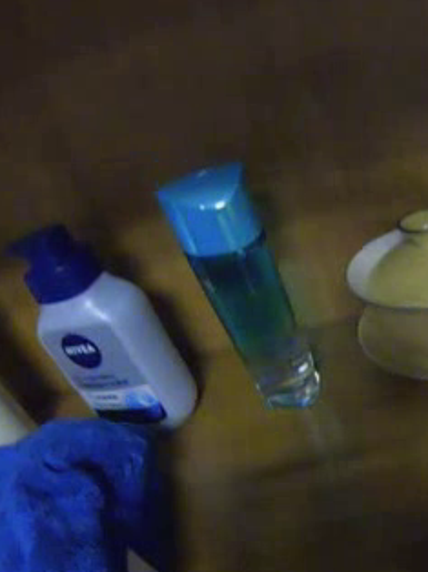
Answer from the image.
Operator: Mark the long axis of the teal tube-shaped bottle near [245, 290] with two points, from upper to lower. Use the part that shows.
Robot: [196, 172] and [300, 408]
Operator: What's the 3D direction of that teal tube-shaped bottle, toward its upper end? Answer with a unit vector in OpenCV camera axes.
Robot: (-0.35, -0.77, -0.53)
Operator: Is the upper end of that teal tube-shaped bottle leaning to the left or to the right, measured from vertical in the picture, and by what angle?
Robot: 24° left.
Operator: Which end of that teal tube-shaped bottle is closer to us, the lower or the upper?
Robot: Upper.
